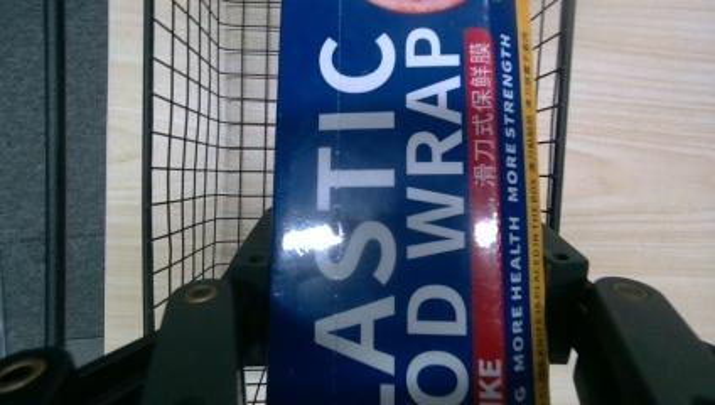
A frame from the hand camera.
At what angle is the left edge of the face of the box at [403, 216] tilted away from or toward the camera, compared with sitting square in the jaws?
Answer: 4 degrees away.
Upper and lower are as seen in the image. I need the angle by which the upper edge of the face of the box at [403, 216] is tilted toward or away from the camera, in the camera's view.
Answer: 2 degrees away.
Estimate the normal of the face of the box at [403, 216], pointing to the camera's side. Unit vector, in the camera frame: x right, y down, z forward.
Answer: x=-0.08, y=-0.08, z=-0.99
